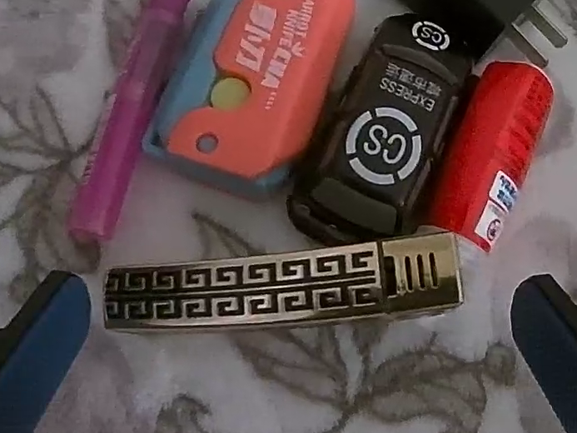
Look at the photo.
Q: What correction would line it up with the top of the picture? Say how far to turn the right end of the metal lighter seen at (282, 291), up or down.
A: Turn it 6° down
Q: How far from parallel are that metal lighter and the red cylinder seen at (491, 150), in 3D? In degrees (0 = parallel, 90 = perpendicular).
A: 56°
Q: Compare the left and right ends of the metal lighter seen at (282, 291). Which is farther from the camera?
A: The left end
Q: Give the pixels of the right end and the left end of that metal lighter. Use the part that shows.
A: (461, 264) and (102, 303)
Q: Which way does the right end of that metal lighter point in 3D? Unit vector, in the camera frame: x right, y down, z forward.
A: [0.97, -0.14, -0.21]
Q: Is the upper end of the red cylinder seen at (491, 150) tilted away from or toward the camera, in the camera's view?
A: Away from the camera
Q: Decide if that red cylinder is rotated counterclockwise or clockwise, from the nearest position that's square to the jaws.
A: Clockwise
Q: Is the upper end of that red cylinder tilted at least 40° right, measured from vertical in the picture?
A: No
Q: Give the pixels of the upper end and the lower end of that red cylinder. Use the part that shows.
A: (524, 61) and (454, 237)
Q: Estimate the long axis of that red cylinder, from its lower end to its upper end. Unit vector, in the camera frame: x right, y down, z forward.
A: [0.48, -0.86, 0.13]
